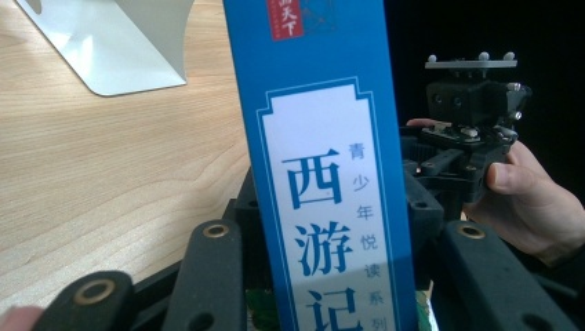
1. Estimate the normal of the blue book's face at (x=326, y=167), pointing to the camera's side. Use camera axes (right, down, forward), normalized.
x=-0.06, y=0.22, z=-0.97
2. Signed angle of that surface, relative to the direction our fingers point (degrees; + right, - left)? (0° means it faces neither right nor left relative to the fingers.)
-3
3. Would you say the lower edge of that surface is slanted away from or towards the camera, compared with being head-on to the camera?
Away from the camera.
